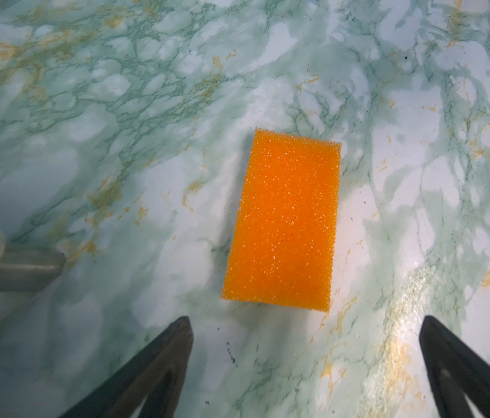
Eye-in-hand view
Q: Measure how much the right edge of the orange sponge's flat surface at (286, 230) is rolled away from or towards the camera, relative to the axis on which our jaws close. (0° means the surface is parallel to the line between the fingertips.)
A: 7° away from the camera
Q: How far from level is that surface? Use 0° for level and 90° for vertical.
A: 1°
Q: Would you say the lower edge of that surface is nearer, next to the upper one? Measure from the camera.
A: Yes
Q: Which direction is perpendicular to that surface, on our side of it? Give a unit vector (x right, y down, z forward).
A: x=-0.10, y=-0.26, z=-0.96
